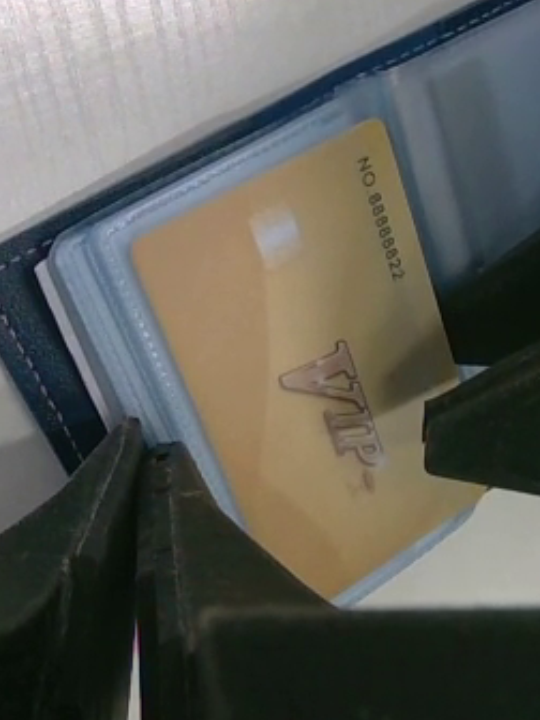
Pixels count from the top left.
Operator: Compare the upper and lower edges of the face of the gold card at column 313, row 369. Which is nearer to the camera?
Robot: upper
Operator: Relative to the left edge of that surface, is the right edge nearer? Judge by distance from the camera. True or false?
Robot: false
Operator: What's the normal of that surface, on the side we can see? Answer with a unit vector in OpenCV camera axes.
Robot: x=0.48, y=0.20, z=-0.85
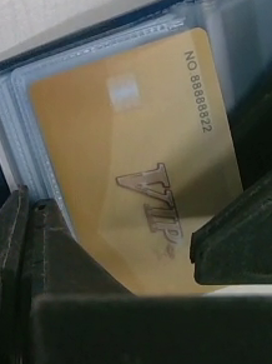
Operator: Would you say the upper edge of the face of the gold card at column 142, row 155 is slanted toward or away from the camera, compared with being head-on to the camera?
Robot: toward
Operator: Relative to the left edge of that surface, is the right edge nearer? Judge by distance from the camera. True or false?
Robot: false
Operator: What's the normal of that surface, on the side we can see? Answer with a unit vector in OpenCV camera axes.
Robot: x=0.26, y=0.27, z=-0.93
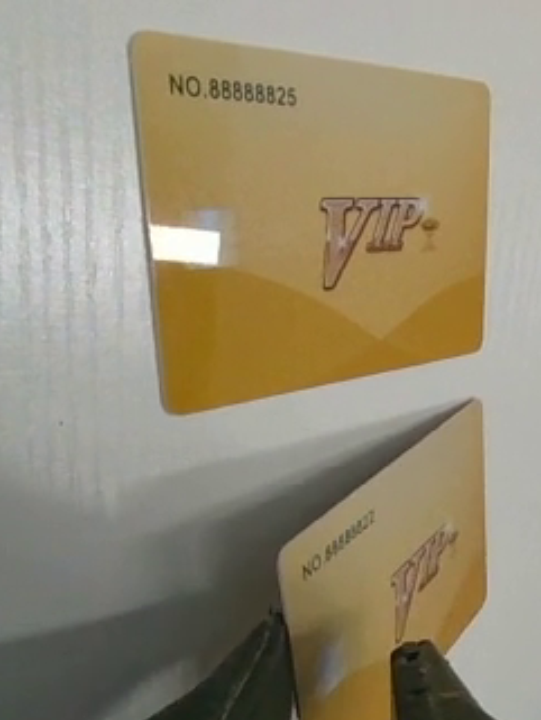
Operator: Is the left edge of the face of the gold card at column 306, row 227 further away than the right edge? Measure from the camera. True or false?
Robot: false
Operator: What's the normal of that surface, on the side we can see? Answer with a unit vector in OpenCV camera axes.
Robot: x=0.67, y=0.08, z=-0.74
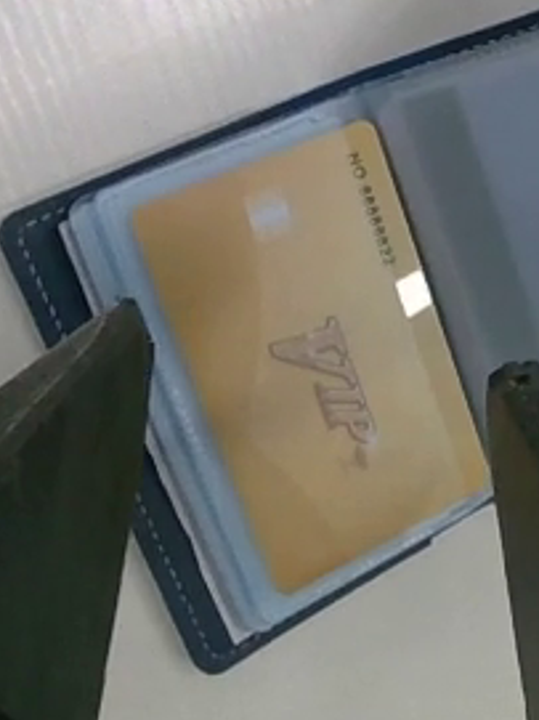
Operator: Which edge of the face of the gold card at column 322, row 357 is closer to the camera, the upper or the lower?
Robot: upper
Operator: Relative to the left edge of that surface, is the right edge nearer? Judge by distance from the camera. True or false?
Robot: false
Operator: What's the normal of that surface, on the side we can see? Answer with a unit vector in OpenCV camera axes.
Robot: x=0.27, y=0.19, z=-0.95
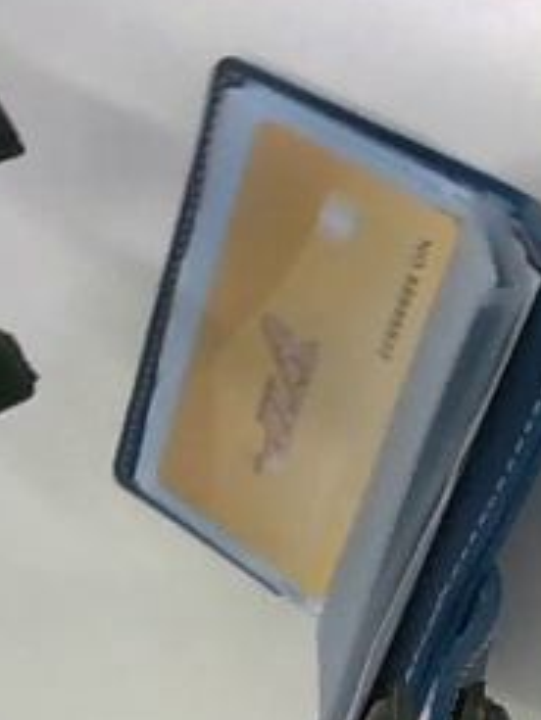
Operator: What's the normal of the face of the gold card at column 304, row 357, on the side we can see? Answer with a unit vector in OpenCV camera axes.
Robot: x=-0.71, y=0.02, z=-0.70
